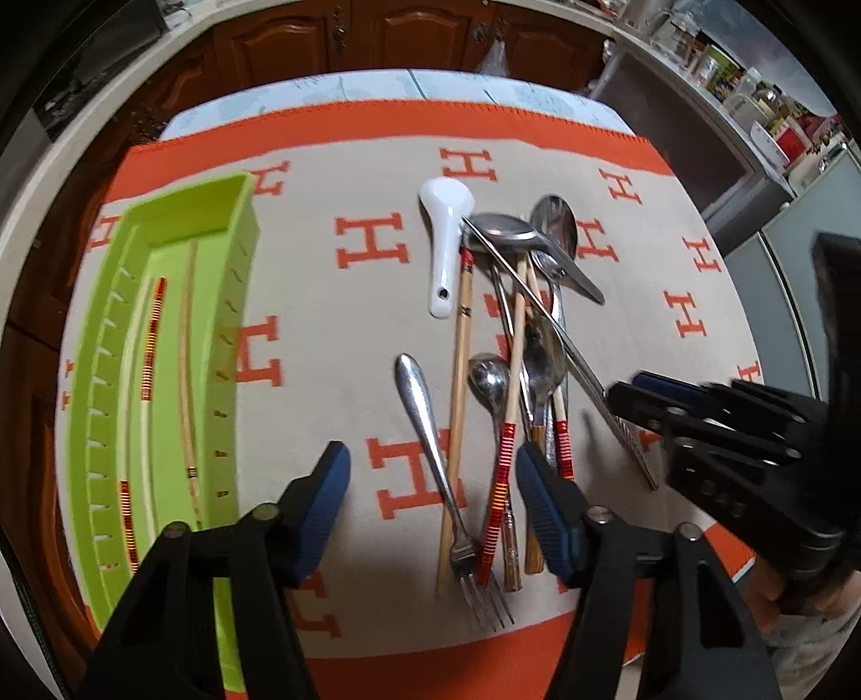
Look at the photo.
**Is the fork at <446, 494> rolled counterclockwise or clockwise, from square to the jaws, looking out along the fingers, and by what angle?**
Counterclockwise by 19°.

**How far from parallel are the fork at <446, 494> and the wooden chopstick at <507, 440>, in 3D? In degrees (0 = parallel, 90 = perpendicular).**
27°.

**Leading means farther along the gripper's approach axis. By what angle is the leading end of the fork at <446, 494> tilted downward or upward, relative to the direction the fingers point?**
Upward by 59°.

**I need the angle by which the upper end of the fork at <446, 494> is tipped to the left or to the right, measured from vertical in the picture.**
To the left by 17°.

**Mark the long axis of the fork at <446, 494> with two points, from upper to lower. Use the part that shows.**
<404, 353> and <490, 632>

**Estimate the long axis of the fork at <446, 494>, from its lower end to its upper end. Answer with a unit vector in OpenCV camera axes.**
[-0.29, -0.91, 0.29]

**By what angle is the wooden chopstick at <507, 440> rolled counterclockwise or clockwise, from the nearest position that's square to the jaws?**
Clockwise by 12°.

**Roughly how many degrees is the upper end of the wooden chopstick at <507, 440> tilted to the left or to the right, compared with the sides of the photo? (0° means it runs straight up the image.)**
To the right by 8°.

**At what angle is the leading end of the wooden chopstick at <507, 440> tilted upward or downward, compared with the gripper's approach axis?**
Upward by 58°.

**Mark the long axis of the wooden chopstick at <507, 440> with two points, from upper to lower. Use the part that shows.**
<521, 292> and <481, 585>

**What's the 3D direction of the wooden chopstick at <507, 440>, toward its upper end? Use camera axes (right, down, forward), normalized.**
[0.17, -0.93, 0.33]

